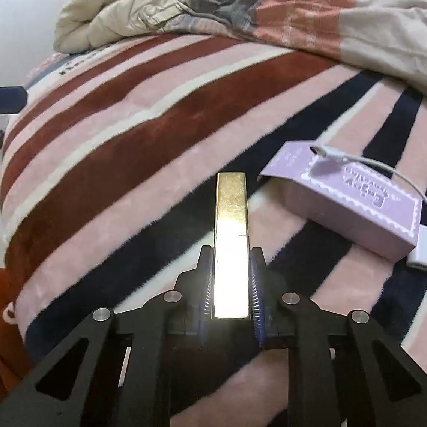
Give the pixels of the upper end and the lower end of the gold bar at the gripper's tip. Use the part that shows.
column 230, row 172 and column 232, row 318

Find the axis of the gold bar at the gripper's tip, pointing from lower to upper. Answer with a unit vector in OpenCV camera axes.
x=0.03, y=-0.85, z=0.53

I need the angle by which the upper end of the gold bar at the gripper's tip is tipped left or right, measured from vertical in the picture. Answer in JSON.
{"direction": "left", "degrees": 1}

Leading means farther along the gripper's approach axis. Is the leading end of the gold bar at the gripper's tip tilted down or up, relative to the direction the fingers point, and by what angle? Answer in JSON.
{"direction": "up", "degrees": 39}

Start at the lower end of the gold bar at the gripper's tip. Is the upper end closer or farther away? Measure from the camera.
farther away

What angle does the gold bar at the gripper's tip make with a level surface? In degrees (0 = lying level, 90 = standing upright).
2°

